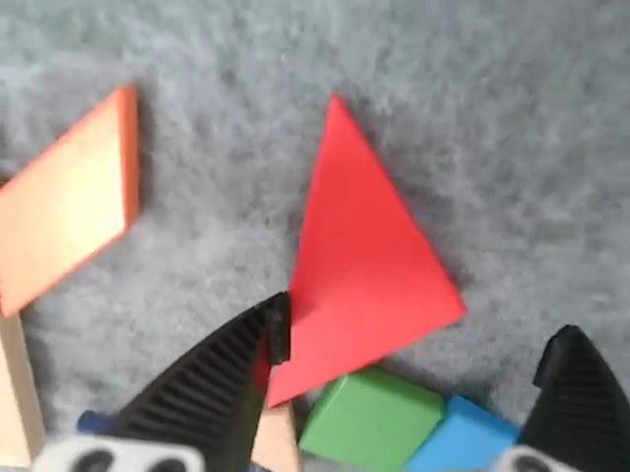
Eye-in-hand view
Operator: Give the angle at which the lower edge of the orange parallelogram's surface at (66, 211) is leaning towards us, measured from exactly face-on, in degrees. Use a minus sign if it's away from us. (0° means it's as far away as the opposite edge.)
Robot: -26
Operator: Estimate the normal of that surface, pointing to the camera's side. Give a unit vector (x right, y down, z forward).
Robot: [-0.05, 0.42, -0.90]
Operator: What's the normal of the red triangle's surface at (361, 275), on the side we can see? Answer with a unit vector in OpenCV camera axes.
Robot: [-0.13, 0.39, -0.91]
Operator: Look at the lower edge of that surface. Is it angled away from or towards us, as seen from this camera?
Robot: Away.
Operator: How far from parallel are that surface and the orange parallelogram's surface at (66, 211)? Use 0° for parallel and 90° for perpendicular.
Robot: 5 degrees.
